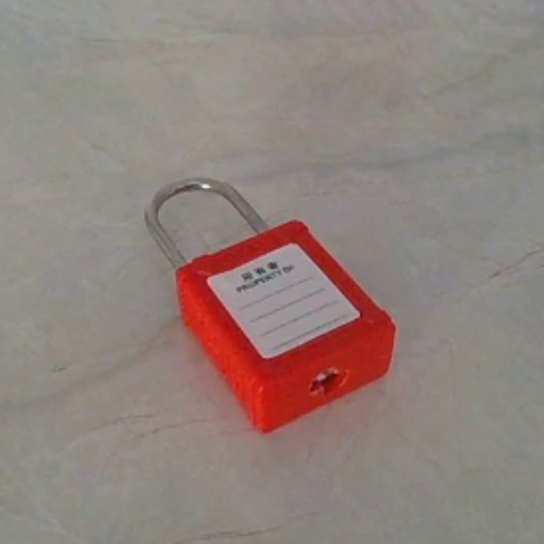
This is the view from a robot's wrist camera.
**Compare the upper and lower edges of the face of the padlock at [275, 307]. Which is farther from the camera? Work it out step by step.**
Normal (right, down, forward): (-0.02, -0.67, -0.74)
Result: the upper edge

